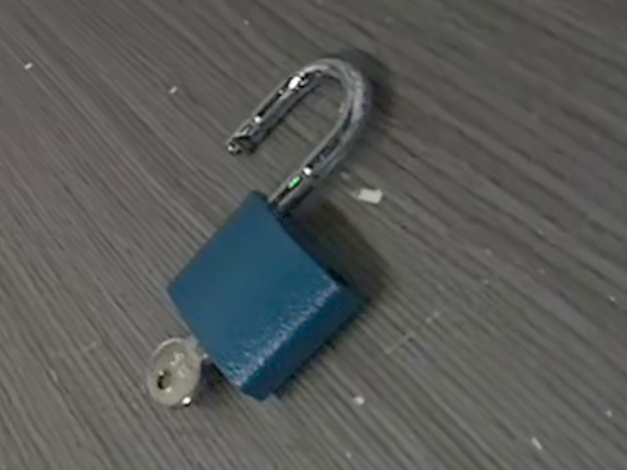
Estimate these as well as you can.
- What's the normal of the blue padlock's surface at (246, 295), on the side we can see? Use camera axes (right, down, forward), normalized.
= [-0.57, -0.29, -0.77]
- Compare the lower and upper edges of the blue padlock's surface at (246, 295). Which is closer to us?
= lower
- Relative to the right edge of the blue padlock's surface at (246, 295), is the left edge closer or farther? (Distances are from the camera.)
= farther
